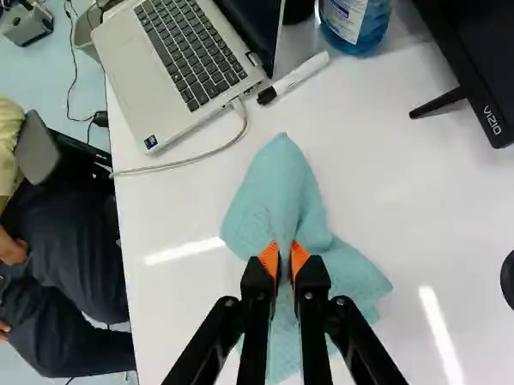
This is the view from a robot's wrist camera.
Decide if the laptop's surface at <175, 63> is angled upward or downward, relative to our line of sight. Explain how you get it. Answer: Normal (right, down, forward): x=-0.25, y=-0.27, z=-0.93
Result: Up.
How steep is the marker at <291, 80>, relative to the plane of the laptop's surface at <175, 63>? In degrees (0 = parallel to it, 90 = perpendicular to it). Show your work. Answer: Ends: right <328, 55>; left <257, 102>
Axis, left to right (right, down, forward): x=0.83, y=-0.55, z=-0.07
Other normal: x=-0.25, y=-0.27, z=-0.93
Result: 0 degrees.
